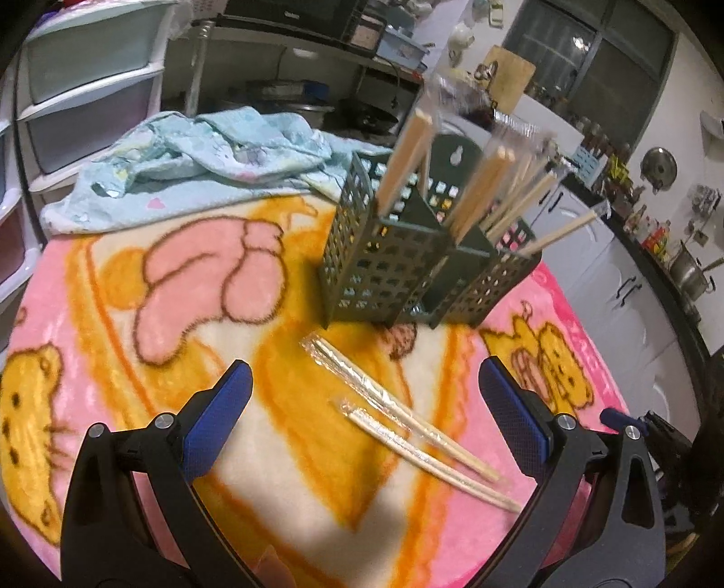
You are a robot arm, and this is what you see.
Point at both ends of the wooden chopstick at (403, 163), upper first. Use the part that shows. (428, 113) and (378, 215)
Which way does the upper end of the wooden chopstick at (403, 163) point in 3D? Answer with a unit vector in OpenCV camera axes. x=0.20, y=-0.28, z=-0.94
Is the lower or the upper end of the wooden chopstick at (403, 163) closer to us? The upper end
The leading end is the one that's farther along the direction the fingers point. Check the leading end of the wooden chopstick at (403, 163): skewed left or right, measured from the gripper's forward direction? Left
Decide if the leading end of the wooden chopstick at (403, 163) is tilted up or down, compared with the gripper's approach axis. Down
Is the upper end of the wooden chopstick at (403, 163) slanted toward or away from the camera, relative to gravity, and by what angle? 25° toward the camera
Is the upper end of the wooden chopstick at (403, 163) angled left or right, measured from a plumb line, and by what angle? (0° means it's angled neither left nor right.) 0°
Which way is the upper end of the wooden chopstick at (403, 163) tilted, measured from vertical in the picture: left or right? Right
